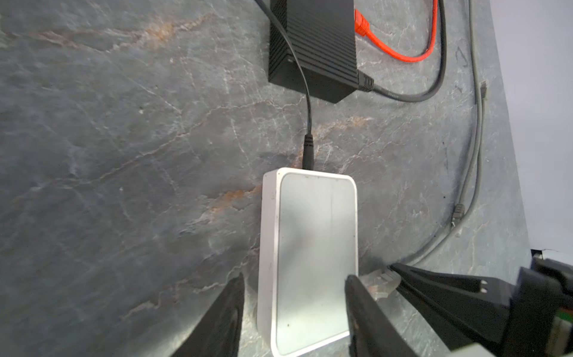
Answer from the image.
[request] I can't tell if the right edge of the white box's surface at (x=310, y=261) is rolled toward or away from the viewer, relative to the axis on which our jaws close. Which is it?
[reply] away from the viewer
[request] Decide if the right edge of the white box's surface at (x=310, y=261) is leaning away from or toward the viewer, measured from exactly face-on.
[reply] away from the viewer
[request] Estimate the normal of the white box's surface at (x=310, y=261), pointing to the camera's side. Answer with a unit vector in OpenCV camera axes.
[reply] (0.49, -0.09, -0.87)
